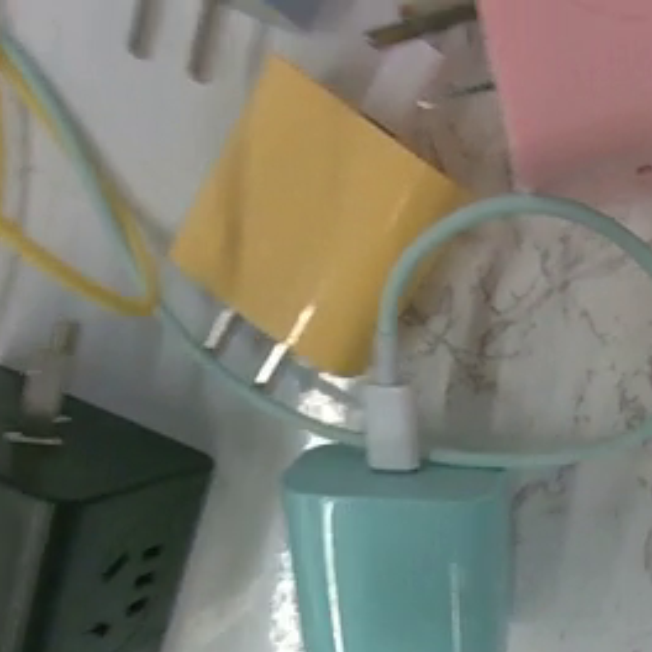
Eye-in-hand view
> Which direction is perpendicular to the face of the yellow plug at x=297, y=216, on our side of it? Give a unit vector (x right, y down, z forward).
(-0.34, -0.03, -0.94)
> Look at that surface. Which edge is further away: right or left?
The left edge.
